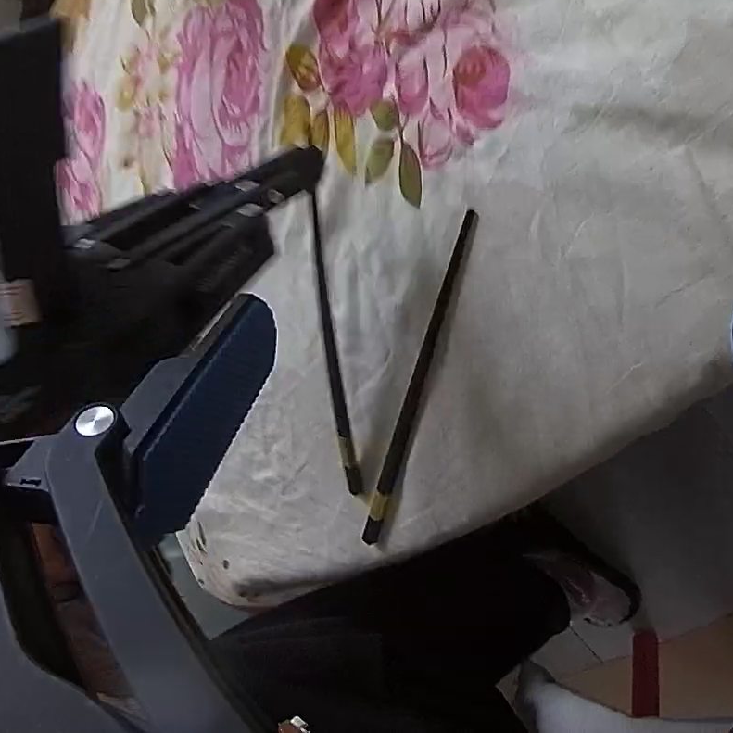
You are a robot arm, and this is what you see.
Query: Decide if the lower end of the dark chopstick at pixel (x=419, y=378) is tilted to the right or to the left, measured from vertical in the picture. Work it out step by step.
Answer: Ends: lower (x=368, y=544); upper (x=472, y=209)
Result: left
